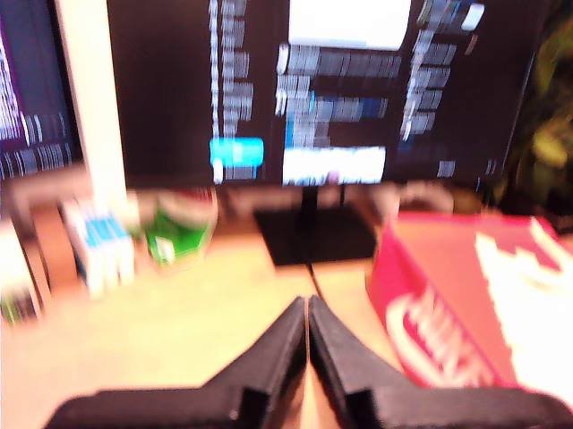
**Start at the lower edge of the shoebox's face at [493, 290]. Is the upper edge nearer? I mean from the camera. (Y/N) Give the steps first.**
Normal (right, down, forward): [0.11, -0.84, -0.54]
Result: N

